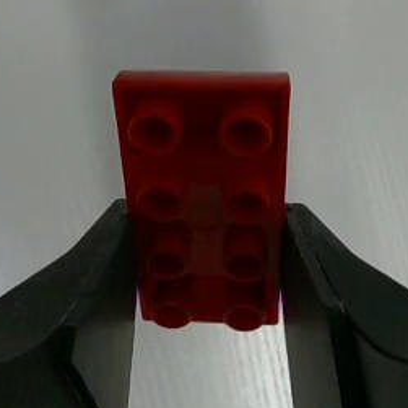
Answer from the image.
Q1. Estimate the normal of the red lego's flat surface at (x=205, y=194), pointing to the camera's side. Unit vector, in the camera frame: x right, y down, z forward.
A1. x=-0.04, y=0.63, z=-0.78

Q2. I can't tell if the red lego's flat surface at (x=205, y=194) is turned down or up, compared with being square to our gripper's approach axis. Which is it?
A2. Up

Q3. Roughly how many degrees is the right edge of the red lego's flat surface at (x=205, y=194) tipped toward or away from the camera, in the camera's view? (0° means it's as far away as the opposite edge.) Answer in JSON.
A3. {"direction": "toward", "degrees": 3}

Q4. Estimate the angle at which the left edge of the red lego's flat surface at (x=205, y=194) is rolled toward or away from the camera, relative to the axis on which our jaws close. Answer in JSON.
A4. {"direction": "away", "degrees": 2}

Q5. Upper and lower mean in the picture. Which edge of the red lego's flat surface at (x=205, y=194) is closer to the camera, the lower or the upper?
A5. Upper

